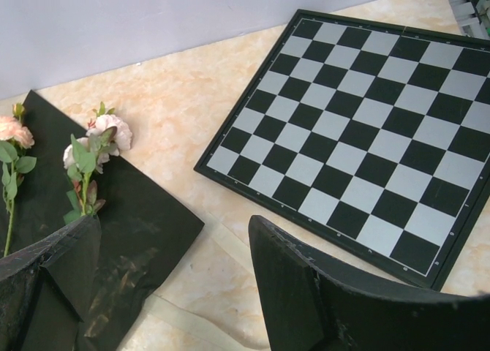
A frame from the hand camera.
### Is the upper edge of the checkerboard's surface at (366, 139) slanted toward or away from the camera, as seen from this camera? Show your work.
Normal (right, down, forward): [-0.19, -0.37, -0.91]
Result: Away from the camera

